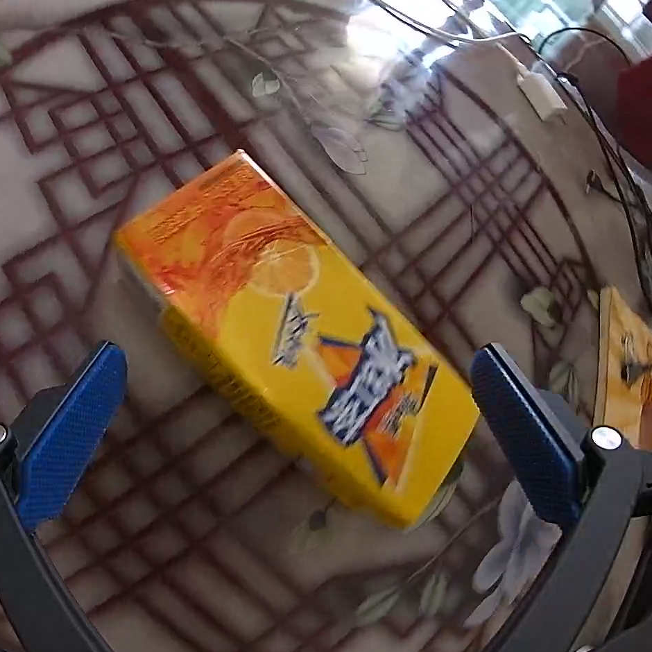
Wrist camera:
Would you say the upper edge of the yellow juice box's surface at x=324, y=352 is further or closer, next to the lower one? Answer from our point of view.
Further.
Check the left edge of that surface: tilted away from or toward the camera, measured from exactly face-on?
Toward.
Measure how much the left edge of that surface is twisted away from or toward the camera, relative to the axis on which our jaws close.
20 degrees toward.
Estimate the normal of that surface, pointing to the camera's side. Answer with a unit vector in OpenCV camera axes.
[0.40, -0.25, -0.88]
